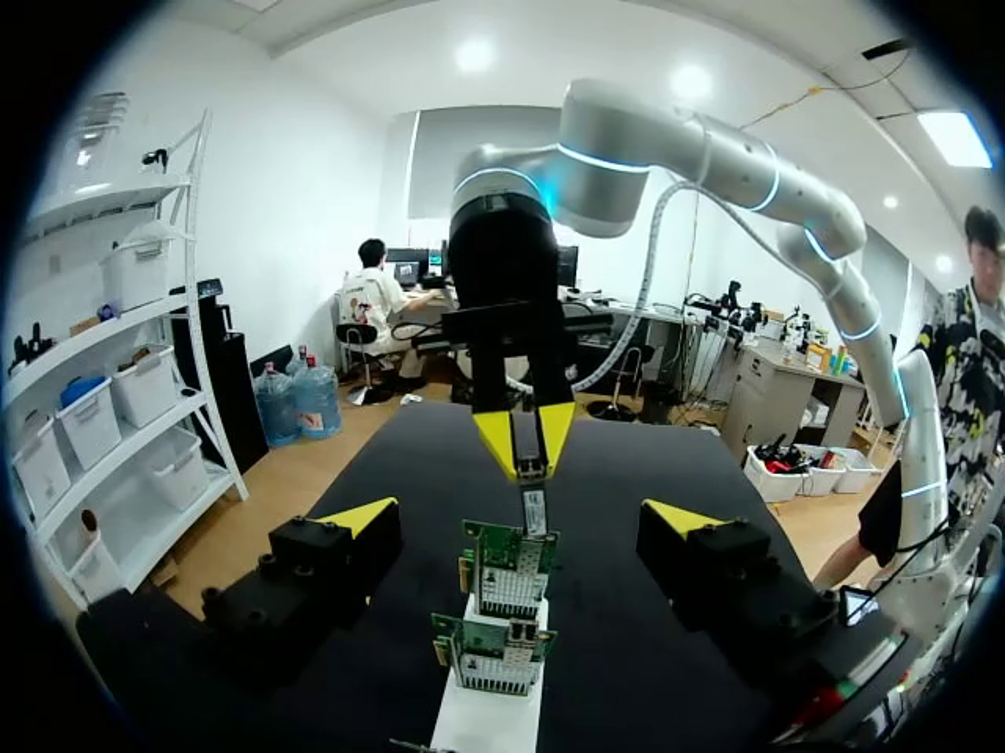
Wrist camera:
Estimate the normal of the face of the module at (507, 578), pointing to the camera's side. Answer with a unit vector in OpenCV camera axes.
[-0.12, 0.25, -0.96]
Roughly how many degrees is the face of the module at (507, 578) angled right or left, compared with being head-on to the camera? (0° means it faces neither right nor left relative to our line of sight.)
left by 9 deg
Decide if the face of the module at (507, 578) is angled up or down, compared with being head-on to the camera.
down
